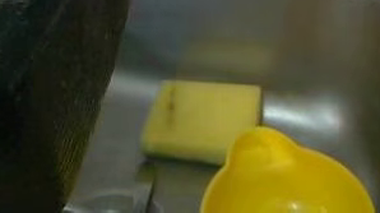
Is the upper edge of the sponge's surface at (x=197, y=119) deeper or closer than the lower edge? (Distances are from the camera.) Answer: Deeper.
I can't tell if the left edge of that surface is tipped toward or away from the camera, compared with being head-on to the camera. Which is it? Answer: Away from the camera.
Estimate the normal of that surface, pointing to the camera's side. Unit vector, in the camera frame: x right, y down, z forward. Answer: [-0.18, -0.61, -0.77]
